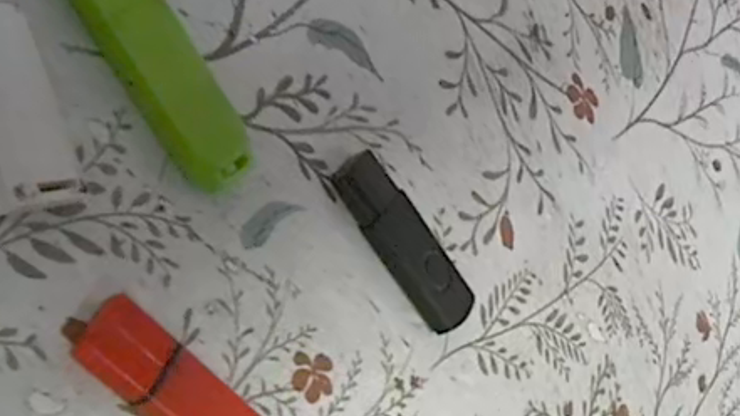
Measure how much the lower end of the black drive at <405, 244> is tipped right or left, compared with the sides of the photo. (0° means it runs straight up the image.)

35° right

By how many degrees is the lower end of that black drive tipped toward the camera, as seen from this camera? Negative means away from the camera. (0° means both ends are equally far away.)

-11

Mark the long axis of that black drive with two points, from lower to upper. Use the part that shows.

<461, 324> and <345, 160>

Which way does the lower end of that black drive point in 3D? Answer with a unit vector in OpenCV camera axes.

[0.58, 0.80, 0.16]

